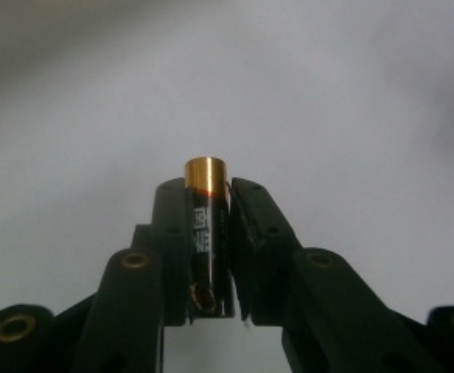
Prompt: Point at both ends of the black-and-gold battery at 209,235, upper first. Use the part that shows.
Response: 207,157 and 211,317

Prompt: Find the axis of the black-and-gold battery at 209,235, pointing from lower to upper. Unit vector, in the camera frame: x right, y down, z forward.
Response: [-0.05, -0.90, 0.44]

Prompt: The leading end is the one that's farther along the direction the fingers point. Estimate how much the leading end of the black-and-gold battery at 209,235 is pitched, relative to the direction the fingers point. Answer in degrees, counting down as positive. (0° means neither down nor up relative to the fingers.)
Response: -46

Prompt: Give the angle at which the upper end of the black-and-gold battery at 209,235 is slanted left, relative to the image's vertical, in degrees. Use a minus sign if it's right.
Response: 1

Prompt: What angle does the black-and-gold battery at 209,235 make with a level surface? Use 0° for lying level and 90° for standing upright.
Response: 1 deg.

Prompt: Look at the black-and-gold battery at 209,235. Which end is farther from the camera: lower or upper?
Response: Upper.

